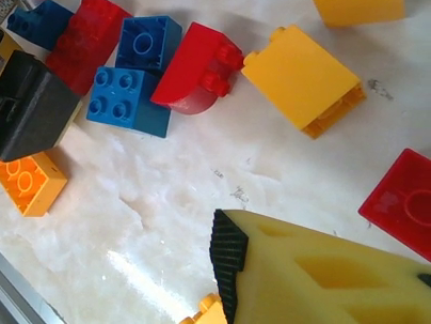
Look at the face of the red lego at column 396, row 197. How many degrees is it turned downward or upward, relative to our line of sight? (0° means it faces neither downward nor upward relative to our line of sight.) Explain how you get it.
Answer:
Normal (right, down, forward): [-0.30, -0.06, -0.95]
Result: 0°
